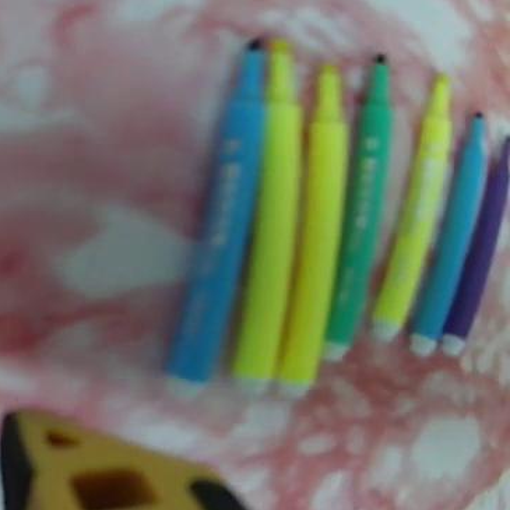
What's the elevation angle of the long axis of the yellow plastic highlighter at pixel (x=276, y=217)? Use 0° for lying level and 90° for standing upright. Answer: 0°
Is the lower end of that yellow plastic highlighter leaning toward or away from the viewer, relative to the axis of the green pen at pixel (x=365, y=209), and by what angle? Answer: 7° away
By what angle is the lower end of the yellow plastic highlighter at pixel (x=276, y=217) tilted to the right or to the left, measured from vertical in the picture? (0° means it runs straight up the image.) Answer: 6° left
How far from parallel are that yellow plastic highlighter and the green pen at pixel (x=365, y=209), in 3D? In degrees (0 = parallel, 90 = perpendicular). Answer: 9°
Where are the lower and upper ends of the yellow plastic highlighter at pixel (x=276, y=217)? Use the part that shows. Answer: (x=246, y=391) and (x=283, y=41)
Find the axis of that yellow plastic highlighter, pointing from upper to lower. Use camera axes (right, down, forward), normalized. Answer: (-0.12, 0.99, -0.04)
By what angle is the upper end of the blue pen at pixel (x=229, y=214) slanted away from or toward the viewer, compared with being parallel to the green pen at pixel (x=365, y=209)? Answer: 4° toward
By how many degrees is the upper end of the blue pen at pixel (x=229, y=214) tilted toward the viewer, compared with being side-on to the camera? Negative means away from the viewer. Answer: -9
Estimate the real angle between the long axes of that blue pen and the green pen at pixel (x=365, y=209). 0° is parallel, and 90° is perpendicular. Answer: 4°
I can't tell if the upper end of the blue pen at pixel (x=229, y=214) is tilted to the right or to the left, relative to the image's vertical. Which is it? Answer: right
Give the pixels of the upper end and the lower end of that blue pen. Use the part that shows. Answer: (x=254, y=39) and (x=183, y=385)
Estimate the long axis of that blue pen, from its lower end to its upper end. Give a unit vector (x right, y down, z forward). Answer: (0.21, -0.97, 0.09)
